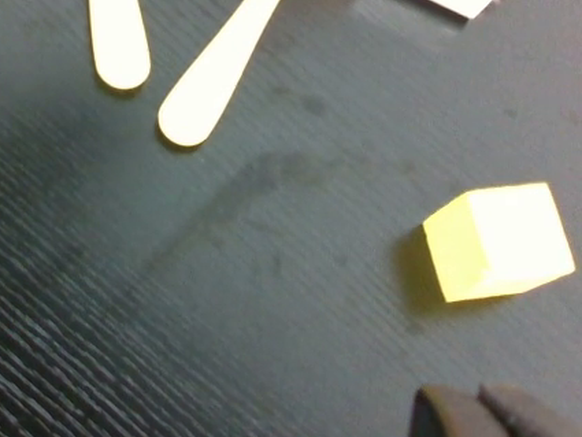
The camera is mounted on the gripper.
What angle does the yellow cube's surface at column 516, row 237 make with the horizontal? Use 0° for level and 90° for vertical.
2°
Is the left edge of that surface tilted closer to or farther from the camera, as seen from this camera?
closer to the camera
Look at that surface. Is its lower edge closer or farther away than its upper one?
closer
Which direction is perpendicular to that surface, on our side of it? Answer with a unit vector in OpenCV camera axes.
(0.32, -0.31, -0.90)
